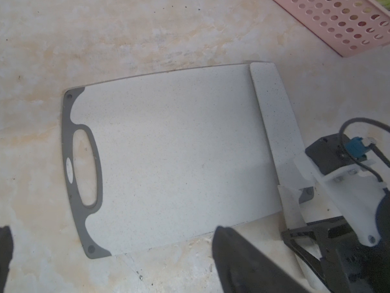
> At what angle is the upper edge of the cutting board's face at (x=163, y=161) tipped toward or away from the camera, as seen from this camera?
2° away
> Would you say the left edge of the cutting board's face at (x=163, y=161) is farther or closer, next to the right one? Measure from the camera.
closer
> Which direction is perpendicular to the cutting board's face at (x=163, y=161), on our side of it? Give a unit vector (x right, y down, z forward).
x=0.51, y=-0.10, z=-0.86
